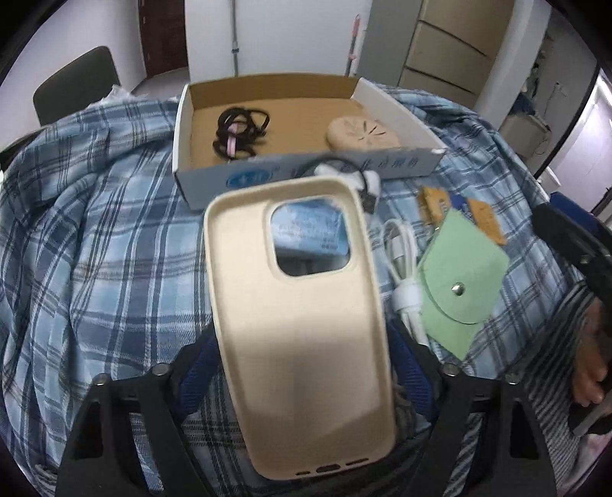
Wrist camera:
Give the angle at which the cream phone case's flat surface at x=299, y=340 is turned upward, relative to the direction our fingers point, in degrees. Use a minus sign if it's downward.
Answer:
30
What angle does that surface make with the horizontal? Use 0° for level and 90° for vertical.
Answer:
17°
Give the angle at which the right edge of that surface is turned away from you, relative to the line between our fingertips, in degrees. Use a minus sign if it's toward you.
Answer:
2
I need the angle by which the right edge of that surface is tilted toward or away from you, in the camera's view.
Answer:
away from me by 1°
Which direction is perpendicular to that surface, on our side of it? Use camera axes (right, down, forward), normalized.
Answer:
x=0.05, y=-0.29, z=-0.96
